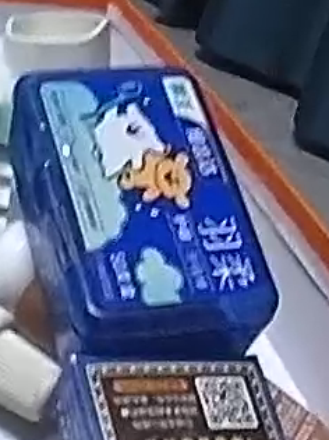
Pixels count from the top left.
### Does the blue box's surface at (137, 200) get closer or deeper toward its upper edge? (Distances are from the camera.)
deeper

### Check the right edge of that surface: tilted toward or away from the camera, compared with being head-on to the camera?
away

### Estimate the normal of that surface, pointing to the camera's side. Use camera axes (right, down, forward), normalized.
(0.25, -0.57, -0.78)

